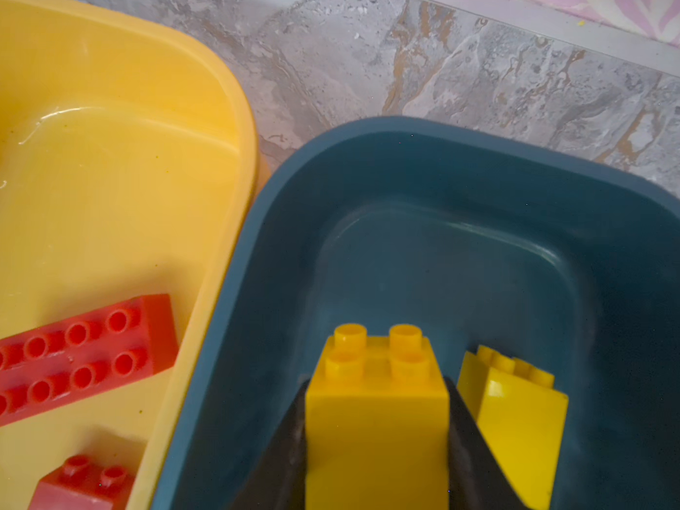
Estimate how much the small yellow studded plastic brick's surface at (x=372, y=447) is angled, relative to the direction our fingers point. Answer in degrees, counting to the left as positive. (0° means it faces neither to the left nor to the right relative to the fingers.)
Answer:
1
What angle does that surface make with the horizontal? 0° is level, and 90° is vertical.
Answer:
16°
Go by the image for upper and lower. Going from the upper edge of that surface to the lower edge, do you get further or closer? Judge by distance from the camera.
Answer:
Further
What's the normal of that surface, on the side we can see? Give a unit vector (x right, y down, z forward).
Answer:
(-0.11, 0.17, -0.98)
